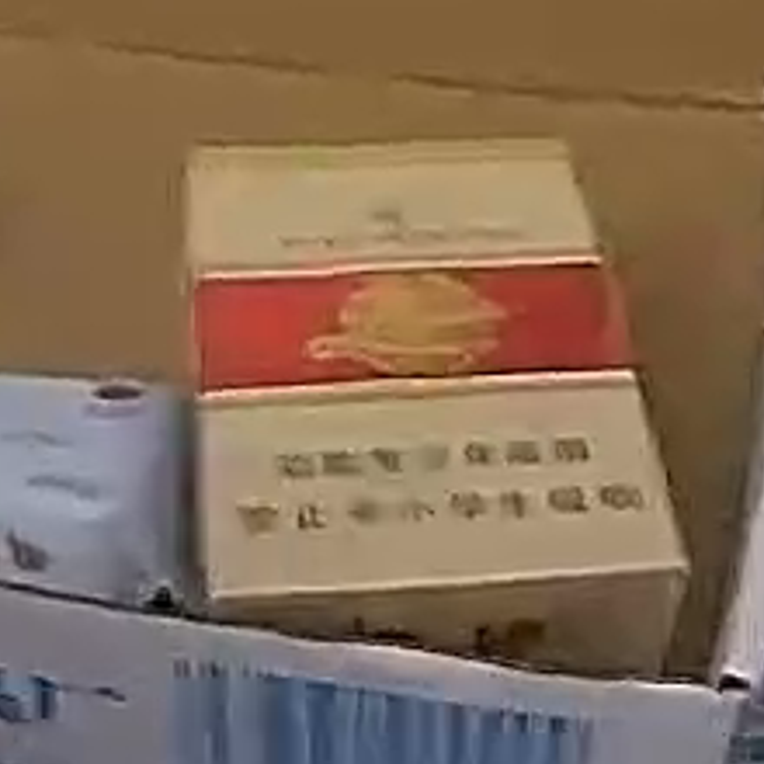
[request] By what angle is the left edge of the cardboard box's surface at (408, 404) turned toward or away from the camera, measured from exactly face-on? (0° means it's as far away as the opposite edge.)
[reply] 4 deg toward
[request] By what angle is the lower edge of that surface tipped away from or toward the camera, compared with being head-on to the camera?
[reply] 47 deg toward
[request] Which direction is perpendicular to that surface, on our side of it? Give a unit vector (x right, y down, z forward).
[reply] (0.04, -0.73, -0.68)
